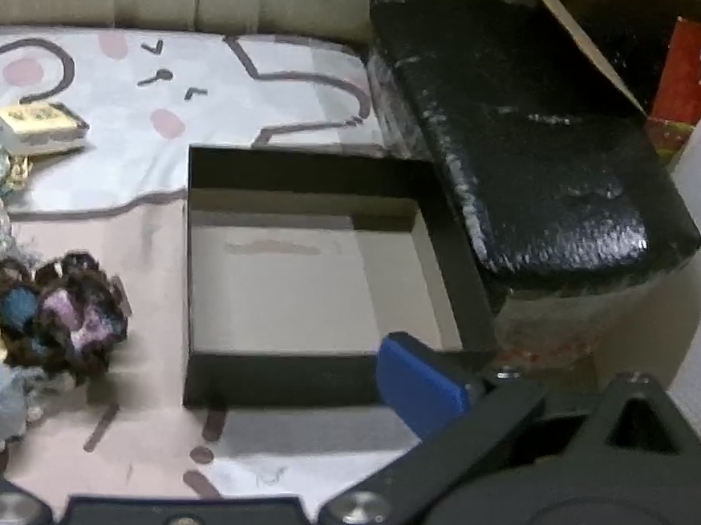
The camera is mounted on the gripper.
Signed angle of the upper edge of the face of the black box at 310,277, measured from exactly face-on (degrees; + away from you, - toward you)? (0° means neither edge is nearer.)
36
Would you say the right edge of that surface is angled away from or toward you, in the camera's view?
away from me
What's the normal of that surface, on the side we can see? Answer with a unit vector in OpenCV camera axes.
x=0.26, y=-0.59, z=-0.76
